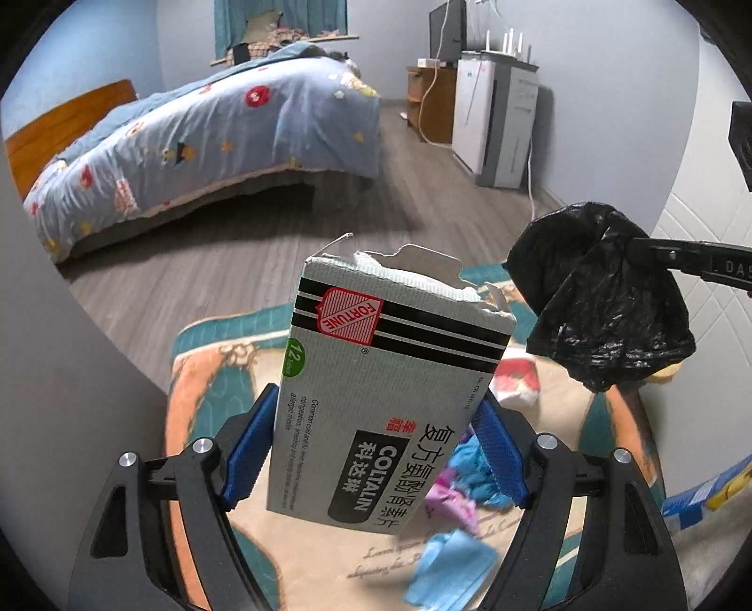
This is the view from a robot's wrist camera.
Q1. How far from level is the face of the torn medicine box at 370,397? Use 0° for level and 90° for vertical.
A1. 56°

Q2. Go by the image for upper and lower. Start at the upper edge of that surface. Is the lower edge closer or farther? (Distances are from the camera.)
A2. farther

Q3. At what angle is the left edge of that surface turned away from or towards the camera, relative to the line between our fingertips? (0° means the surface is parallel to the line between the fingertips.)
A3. 2° towards the camera

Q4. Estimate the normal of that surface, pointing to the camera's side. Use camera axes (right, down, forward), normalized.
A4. [0.04, 0.24, -0.97]

